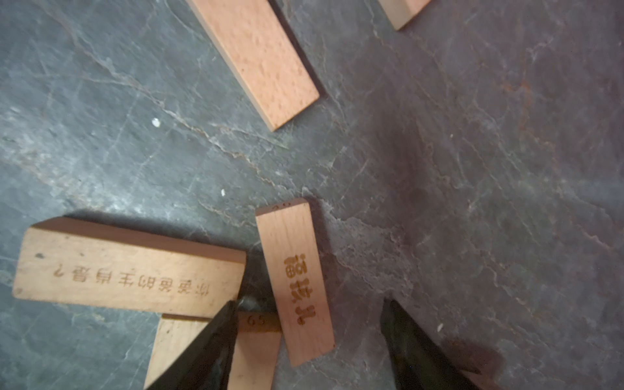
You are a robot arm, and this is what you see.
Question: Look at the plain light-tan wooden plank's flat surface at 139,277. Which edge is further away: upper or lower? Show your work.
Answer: Normal (right, down, forward): [0.25, 0.15, -0.96]
Result: Lower.

